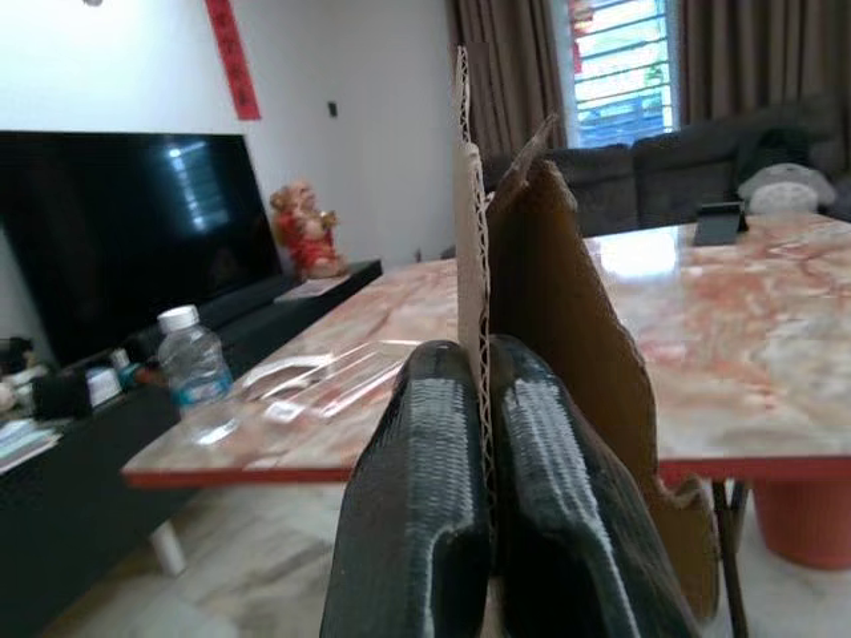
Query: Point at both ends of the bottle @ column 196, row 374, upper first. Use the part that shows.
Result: column 173, row 309 and column 219, row 440
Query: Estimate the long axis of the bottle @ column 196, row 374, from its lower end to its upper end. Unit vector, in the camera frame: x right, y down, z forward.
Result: x=-0.26, y=-0.95, z=-0.17
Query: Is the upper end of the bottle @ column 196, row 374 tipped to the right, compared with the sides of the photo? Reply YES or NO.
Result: NO
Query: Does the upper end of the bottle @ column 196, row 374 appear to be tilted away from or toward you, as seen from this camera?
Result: toward
